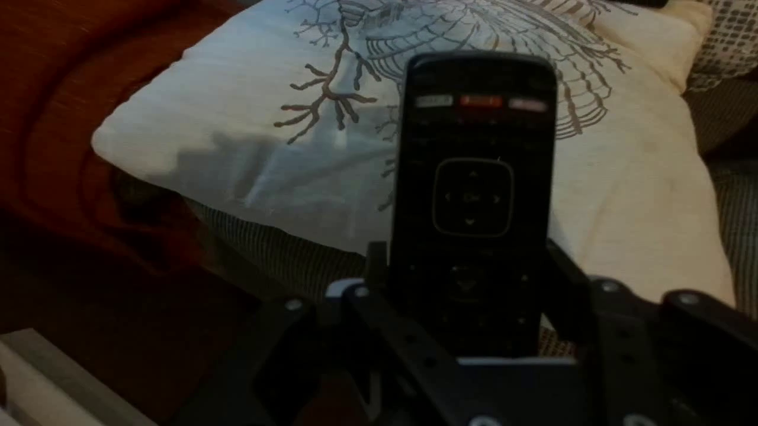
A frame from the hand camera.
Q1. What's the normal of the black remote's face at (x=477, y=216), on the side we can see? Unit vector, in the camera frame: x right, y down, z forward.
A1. [-0.02, 0.05, -1.00]

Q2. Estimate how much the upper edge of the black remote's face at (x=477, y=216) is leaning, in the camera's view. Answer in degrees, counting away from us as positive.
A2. -4

